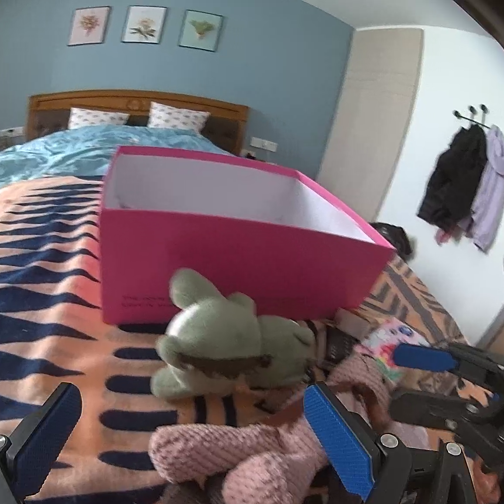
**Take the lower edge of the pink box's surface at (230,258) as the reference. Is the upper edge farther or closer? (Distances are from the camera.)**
closer

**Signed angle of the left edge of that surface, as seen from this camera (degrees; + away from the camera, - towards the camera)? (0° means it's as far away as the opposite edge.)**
-19

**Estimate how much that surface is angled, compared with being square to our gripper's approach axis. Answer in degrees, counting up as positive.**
-30

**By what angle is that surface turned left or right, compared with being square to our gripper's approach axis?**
right by 11 degrees

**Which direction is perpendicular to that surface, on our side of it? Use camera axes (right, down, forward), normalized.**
x=0.33, y=0.55, z=-0.77

